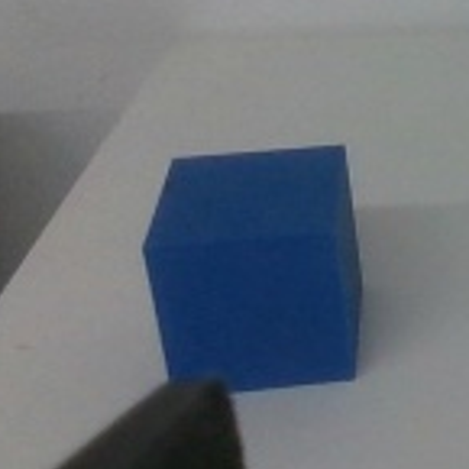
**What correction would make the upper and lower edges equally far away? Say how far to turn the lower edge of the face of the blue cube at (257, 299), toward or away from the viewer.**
turn it 38° toward the viewer

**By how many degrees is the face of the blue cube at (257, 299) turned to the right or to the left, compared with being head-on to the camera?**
10° left

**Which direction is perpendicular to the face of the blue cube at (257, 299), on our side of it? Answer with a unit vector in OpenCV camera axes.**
[-0.15, 0.58, -0.80]

